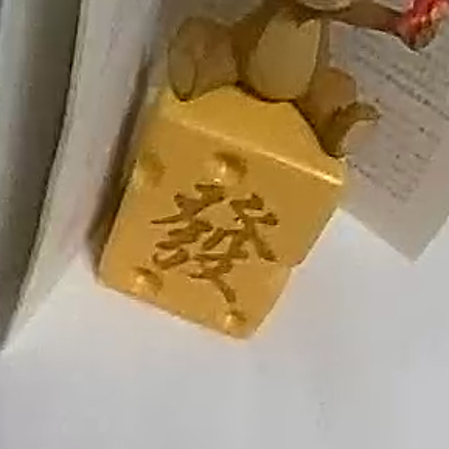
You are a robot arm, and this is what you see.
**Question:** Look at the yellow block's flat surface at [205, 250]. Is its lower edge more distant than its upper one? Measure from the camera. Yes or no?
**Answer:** yes

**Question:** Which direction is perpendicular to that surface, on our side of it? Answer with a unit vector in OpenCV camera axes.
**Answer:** (-0.19, 0.73, -0.66)

